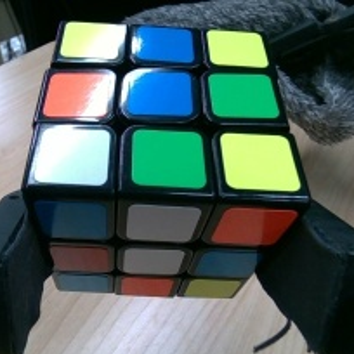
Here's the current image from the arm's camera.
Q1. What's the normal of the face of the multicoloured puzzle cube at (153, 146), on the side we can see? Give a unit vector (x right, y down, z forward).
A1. [0.15, -0.50, -0.85]

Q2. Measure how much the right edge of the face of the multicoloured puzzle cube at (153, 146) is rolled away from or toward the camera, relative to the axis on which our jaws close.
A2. 0 deg

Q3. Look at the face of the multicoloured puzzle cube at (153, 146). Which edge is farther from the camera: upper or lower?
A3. the upper edge

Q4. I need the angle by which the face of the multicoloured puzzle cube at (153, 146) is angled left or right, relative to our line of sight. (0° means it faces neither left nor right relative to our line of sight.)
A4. right by 6 deg

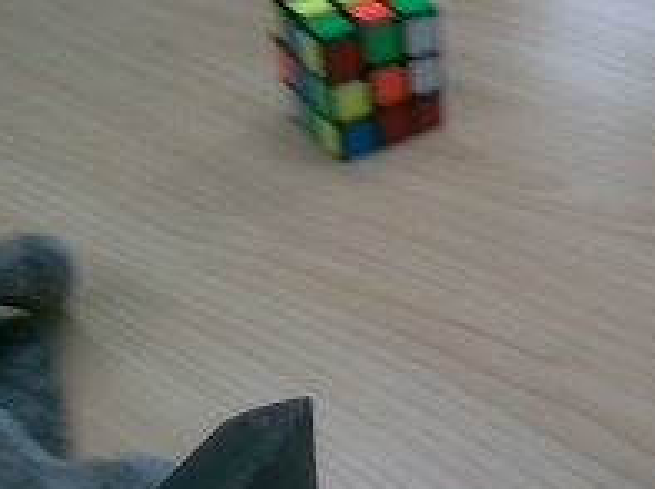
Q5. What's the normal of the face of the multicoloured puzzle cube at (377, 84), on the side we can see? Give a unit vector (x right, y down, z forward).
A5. [0.43, 0.47, -0.77]

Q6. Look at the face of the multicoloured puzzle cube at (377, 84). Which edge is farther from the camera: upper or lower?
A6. the lower edge

